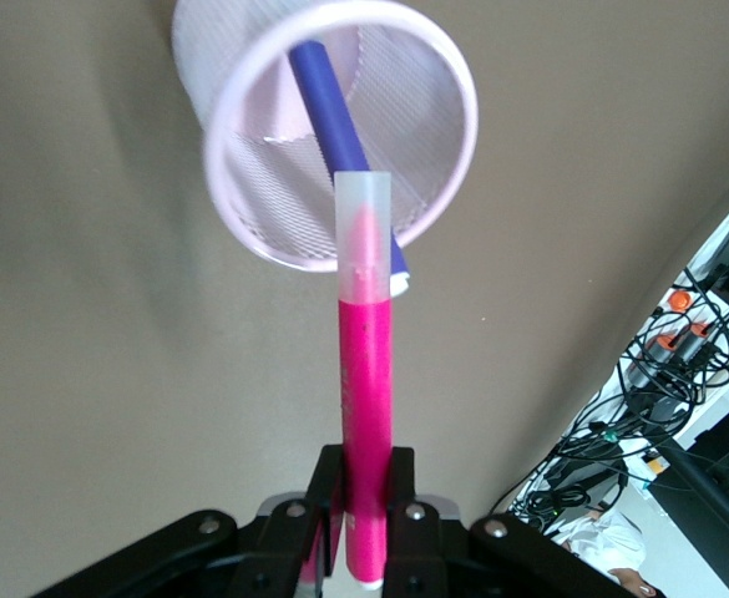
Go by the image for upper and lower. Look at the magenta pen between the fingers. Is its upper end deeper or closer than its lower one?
Closer
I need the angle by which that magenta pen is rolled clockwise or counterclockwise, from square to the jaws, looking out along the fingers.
1 degree clockwise
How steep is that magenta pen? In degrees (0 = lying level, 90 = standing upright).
30 degrees
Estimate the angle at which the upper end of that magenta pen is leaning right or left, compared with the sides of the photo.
0 degrees
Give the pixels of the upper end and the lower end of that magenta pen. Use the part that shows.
(365, 172) and (367, 589)
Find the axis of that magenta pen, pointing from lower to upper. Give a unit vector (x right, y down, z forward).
(-0.01, -0.97, -0.24)
